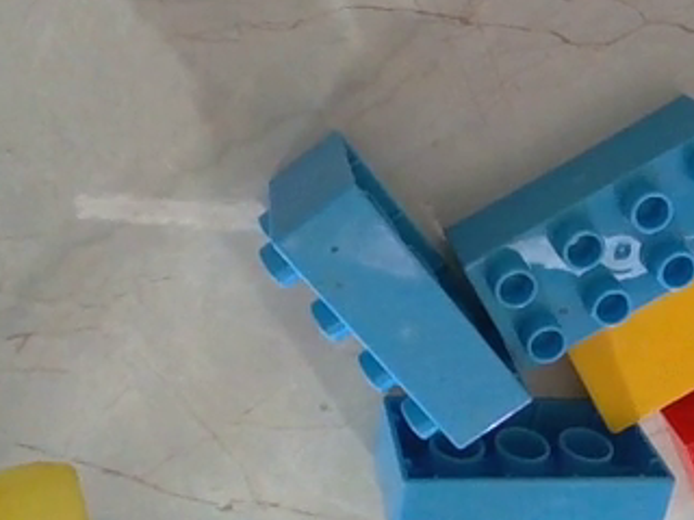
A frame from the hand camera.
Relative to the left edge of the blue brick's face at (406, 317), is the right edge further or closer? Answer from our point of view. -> further
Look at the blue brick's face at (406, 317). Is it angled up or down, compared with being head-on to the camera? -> down
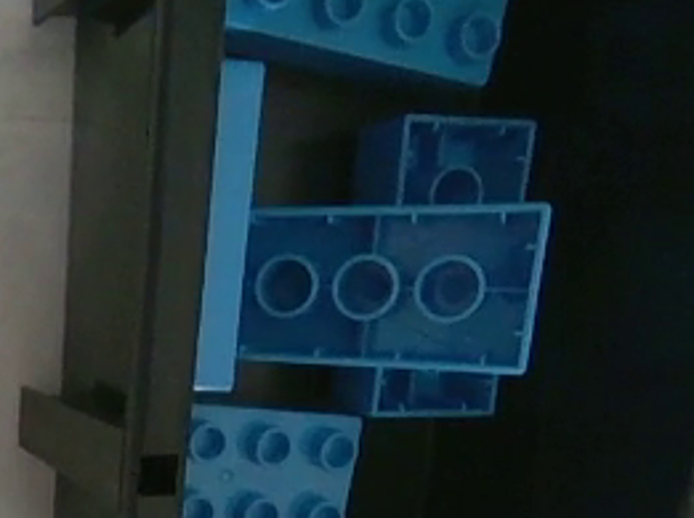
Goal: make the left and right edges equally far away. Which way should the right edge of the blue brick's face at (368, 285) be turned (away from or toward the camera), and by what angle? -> turn it 4° away from the camera
